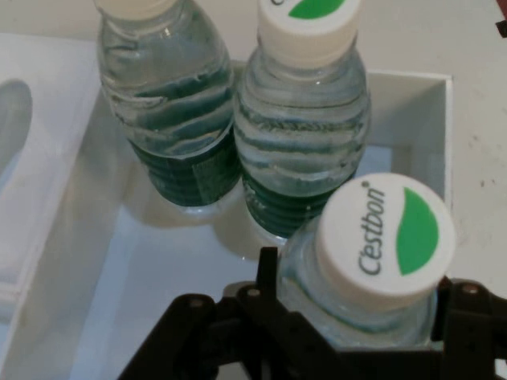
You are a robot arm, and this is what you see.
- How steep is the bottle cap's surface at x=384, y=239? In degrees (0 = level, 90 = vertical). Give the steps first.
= Normal (right, down, forward): [-0.03, -0.51, -0.86]
Up: [-0.05, -0.41, -0.91]
Result: 6°
